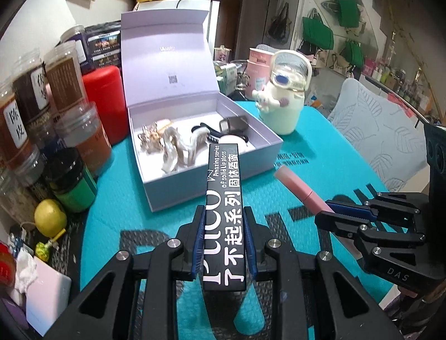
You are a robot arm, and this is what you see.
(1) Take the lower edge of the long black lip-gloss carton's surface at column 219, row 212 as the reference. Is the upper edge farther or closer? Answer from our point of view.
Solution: Farther
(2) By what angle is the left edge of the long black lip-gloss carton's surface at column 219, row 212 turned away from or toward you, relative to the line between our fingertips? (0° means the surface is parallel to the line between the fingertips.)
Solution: Away from me by 1°
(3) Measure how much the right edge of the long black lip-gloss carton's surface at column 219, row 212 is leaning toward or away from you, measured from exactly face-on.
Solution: Toward me by 1°
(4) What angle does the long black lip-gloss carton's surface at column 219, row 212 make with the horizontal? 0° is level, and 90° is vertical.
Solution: 10°
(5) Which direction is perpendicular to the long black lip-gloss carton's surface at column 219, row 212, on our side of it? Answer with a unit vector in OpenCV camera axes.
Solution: (0.00, -0.61, -0.80)
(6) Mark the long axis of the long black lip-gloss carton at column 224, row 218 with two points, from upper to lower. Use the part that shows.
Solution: column 224, row 143 and column 224, row 291
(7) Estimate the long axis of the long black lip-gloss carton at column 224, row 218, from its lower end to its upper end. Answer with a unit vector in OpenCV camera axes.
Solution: (0.01, -0.80, 0.61)
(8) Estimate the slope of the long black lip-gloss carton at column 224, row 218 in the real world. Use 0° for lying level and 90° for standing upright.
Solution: 7°
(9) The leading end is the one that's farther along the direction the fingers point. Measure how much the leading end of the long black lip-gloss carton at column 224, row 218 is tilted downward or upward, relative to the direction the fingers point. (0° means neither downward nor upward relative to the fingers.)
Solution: Upward by 36°
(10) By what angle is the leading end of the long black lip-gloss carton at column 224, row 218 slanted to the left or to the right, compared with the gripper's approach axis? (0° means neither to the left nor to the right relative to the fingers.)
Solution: To the right by 1°
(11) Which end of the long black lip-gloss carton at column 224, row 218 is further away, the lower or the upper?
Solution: The upper end
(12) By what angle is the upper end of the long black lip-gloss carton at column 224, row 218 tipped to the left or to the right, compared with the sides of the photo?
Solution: 0°
